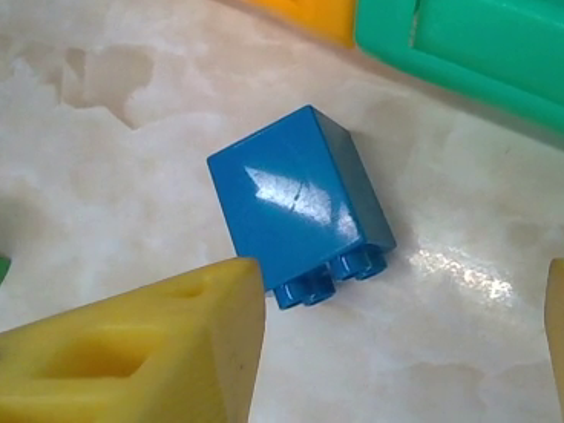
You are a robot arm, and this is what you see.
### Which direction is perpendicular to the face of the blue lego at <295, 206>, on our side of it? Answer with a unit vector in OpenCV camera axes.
(-0.41, -0.10, -0.91)

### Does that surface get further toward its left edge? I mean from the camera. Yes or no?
yes

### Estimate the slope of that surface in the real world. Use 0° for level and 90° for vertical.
2 deg

